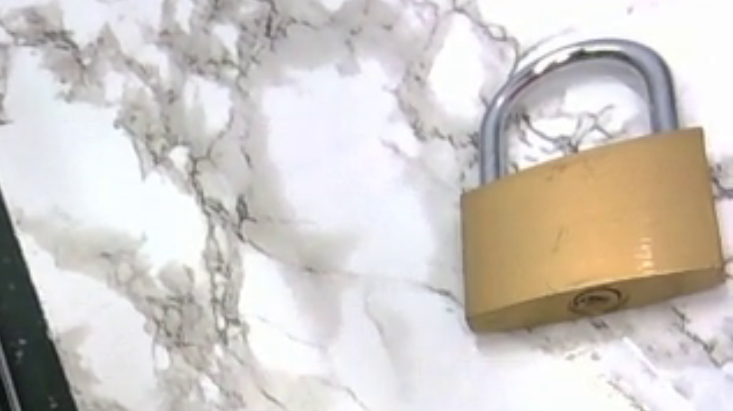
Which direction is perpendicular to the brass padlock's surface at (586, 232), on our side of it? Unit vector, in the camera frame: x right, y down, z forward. x=-0.35, y=-0.52, z=-0.78
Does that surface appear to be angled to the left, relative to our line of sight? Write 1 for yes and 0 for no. 1
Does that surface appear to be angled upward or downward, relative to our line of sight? up
